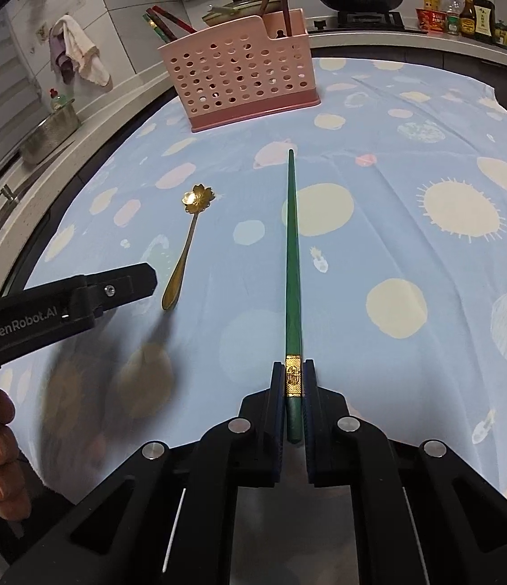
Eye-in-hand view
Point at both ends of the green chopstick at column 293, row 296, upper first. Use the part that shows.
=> column 290, row 149 and column 295, row 443
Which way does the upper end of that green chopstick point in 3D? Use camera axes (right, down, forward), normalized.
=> x=0.07, y=-0.81, z=0.58
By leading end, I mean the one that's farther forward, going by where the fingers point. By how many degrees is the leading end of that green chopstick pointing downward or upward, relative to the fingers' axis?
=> upward by 41 degrees
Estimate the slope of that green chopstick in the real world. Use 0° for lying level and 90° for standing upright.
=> 4 degrees
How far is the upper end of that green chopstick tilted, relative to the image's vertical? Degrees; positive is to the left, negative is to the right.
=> 1
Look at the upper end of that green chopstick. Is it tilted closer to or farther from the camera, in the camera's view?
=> farther from the camera
